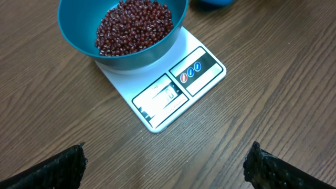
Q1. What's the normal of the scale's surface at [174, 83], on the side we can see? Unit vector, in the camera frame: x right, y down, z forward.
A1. x=-0.03, y=-0.27, z=-0.96

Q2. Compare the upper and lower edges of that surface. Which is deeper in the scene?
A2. upper

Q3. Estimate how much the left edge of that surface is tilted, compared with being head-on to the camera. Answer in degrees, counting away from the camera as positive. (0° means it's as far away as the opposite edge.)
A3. 0

